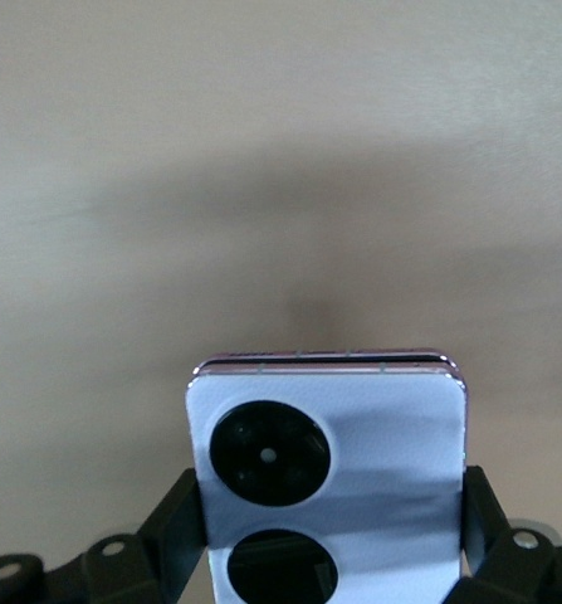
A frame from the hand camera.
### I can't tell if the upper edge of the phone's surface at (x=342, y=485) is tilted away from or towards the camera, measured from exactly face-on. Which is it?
towards the camera

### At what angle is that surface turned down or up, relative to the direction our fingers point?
down by 8°

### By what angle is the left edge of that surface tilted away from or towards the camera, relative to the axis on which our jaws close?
away from the camera by 2°

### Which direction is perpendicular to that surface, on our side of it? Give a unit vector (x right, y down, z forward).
x=-0.19, y=0.24, z=-0.95

